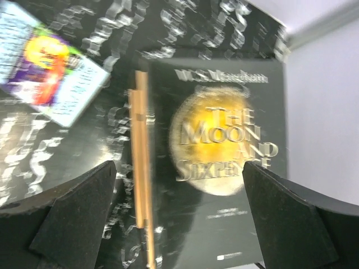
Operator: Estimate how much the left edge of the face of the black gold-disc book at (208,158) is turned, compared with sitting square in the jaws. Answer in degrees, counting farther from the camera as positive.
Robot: -14
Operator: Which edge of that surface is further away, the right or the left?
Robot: the right edge
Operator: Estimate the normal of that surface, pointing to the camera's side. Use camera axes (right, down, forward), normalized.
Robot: (0.23, 0.00, -0.97)
